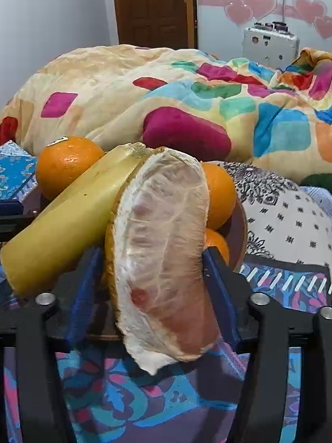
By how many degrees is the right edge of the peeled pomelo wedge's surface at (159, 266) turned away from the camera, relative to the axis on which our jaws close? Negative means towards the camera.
18
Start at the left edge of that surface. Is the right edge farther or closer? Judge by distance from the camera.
Farther.
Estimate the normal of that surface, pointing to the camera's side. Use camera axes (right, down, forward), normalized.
[0.37, -0.18, -0.91]
